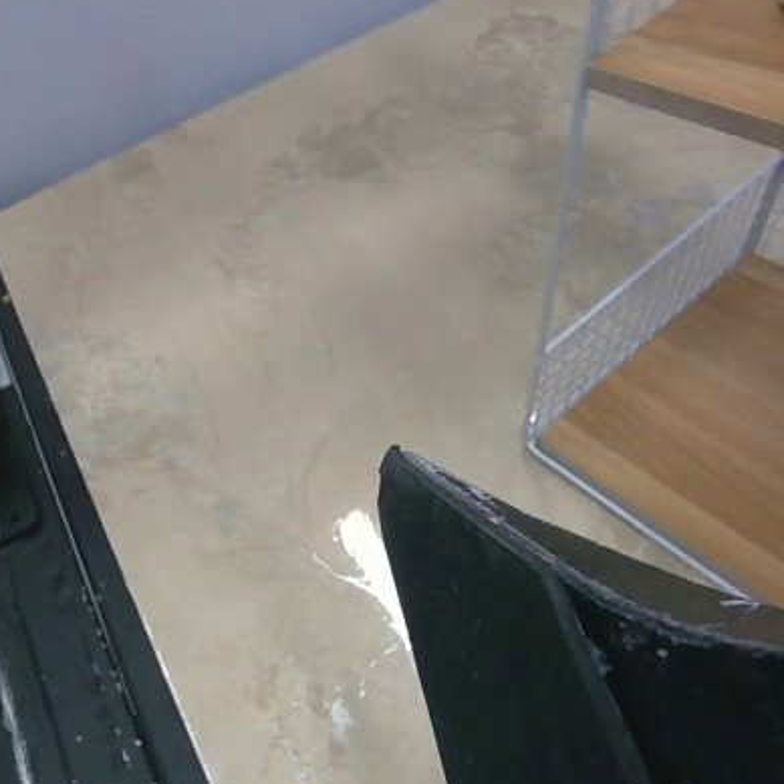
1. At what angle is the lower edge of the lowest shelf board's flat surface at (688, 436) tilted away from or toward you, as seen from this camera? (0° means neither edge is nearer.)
34 degrees toward me
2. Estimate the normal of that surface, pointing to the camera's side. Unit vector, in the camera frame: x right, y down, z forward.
(-0.05, -0.59, -0.81)
